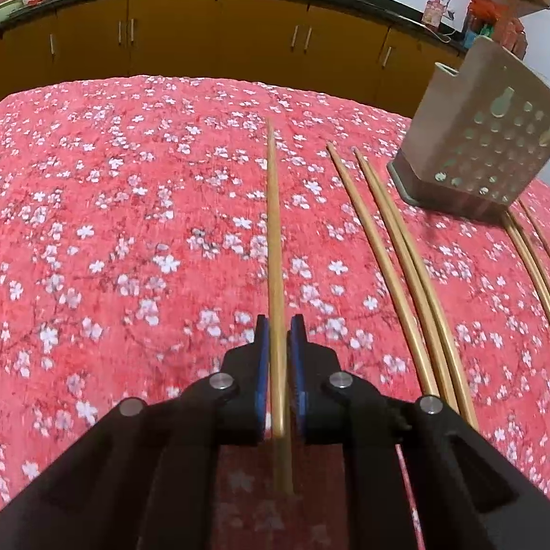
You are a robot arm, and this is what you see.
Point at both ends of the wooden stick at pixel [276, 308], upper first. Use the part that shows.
[270, 119] and [284, 494]

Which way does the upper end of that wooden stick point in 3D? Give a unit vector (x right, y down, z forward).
[-0.03, -0.80, 0.60]

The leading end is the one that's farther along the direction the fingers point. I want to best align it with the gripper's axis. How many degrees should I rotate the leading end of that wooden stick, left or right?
turn it right by 2 degrees

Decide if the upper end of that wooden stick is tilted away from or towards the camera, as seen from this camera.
away from the camera

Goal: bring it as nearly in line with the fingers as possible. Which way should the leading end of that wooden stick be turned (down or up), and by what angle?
turn it down by 33 degrees

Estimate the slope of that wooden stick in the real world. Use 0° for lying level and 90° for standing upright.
4 degrees

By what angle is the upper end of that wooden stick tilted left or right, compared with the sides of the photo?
left by 2 degrees

